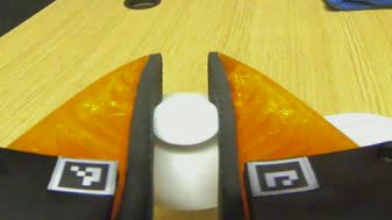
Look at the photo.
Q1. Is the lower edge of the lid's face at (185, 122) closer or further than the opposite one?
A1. closer

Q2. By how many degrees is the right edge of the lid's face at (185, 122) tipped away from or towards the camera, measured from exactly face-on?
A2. 3 degrees towards

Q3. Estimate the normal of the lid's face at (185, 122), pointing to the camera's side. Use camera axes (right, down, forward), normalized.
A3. x=-0.03, y=-0.66, z=-0.75

